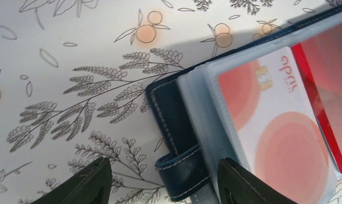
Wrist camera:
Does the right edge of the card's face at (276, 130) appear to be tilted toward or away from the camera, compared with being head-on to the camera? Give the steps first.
Normal (right, down, forward): (0.31, -0.01, -0.95)
Result: away
